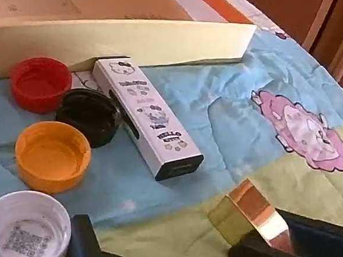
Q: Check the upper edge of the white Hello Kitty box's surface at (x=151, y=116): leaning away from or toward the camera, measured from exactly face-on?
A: Away
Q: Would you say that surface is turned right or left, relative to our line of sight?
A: Right
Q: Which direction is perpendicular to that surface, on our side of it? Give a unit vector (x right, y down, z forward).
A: x=0.36, y=-0.70, z=-0.62
